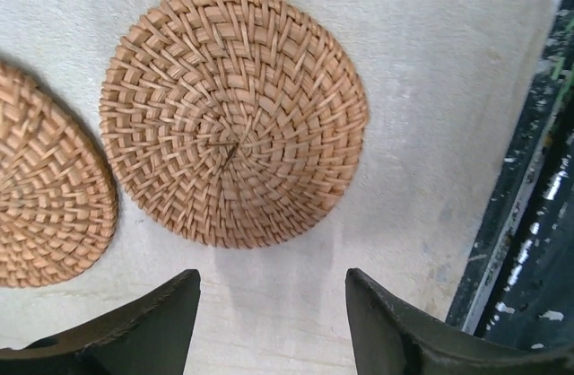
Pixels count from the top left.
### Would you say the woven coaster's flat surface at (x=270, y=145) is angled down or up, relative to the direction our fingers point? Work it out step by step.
Normal (right, down, forward): (0.02, 0.46, -0.89)
Fingers: (0.00, -0.68, 0.74)
Result: up

